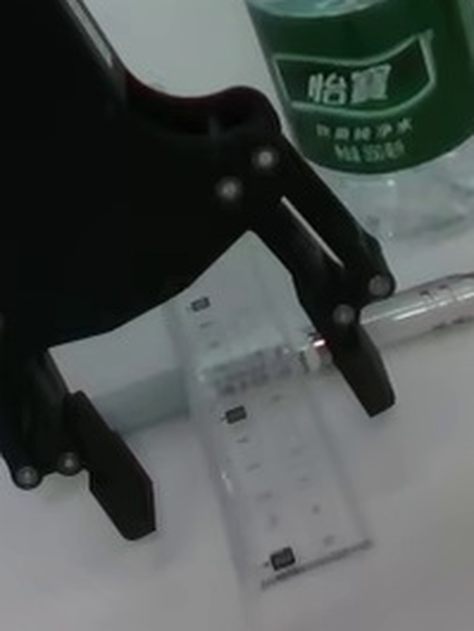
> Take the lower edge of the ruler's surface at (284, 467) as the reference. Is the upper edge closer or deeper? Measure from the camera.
Deeper
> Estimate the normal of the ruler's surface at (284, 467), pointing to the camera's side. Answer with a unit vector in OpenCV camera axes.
(-0.27, -0.66, -0.70)
